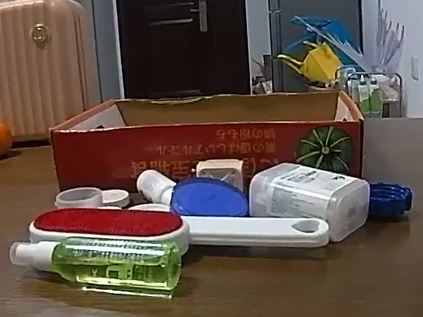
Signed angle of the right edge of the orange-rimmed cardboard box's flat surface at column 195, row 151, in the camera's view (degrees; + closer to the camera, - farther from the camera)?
10
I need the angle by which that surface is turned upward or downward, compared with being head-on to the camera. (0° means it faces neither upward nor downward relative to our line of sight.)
15° downward.
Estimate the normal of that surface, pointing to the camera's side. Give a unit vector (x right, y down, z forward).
x=-0.14, y=0.27, z=-0.95
